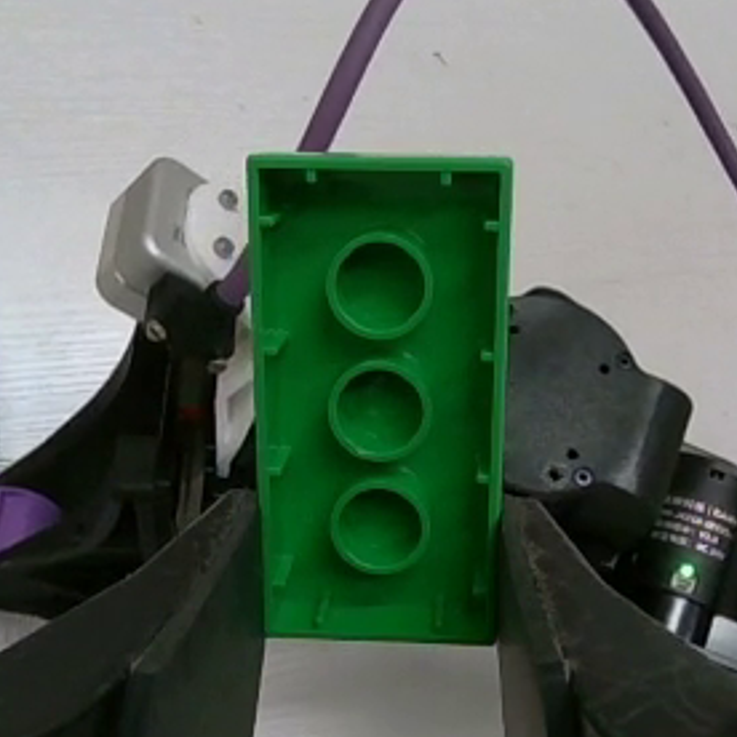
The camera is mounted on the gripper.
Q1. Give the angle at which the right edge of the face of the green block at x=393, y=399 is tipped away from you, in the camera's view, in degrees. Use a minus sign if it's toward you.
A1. -2

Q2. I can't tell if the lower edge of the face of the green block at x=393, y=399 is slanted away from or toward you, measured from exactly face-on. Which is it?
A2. away from me

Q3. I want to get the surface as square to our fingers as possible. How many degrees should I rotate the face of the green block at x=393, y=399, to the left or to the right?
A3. turn it to the left by 1°

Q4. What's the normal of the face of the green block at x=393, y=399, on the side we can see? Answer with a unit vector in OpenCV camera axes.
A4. x=-0.05, y=0.20, z=-0.98

